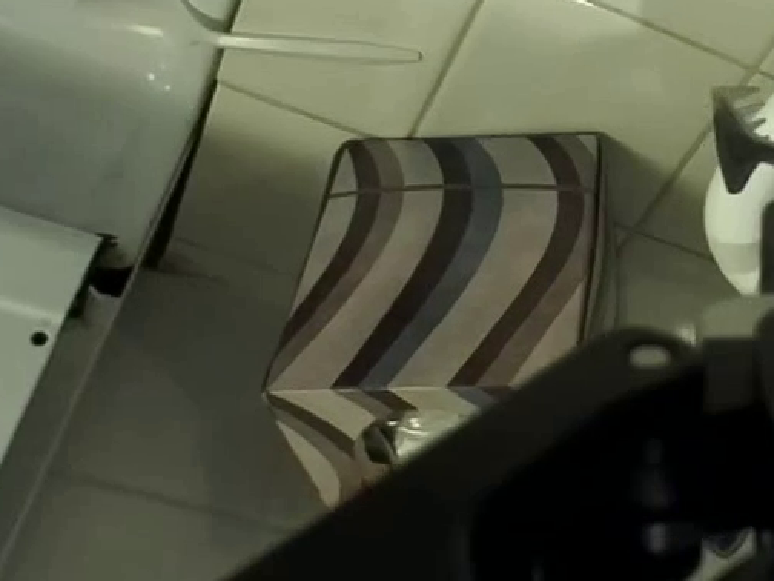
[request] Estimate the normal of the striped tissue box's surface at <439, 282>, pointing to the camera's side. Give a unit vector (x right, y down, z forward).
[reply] [-0.25, -0.61, -0.75]
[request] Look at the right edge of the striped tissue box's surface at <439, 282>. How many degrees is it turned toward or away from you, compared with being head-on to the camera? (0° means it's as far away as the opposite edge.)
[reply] Toward me by 16°
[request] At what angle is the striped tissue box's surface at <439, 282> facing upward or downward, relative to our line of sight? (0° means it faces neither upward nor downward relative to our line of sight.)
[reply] Upward by 39°
